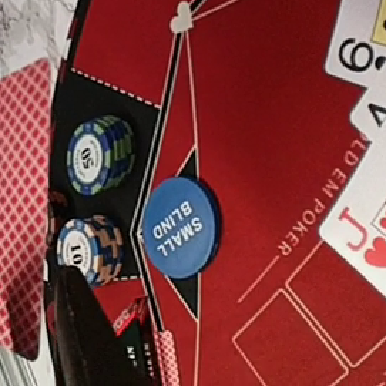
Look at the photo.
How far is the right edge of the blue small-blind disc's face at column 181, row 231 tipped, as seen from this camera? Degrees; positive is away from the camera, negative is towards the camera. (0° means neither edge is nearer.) -43
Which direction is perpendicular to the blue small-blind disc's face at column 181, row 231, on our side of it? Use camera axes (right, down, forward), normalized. (-0.66, 0.03, -0.75)
